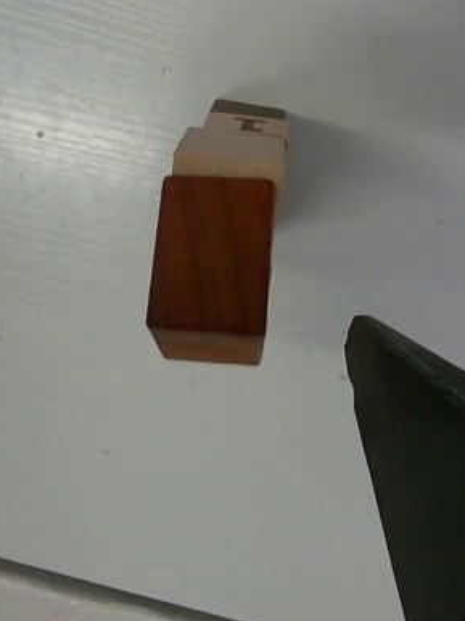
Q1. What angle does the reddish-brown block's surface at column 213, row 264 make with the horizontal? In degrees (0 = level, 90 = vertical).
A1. 36 deg.

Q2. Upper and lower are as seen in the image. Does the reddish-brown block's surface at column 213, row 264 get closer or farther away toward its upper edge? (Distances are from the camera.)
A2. Farther away.

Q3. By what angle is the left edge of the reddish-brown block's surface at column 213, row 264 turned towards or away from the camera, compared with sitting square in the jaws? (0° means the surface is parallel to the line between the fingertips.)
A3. Away by 5 deg.

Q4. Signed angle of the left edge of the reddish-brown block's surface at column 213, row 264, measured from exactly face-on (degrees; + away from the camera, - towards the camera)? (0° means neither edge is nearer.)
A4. 3

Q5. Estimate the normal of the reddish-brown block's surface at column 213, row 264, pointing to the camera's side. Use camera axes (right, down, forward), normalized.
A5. x=-0.02, y=-0.12, z=-0.99

